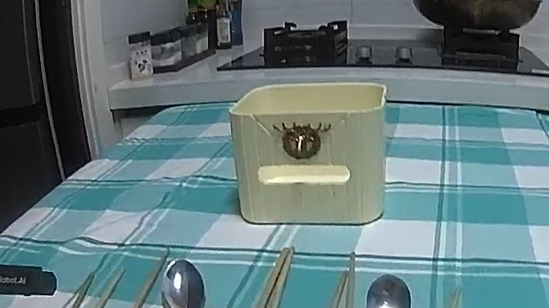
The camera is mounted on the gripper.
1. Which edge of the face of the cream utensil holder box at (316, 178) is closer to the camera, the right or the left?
right
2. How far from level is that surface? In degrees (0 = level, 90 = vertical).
90°
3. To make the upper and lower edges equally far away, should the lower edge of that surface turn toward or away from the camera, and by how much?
turn it 24° toward the camera
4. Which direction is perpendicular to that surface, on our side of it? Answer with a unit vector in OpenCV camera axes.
[-0.24, 0.36, -0.90]
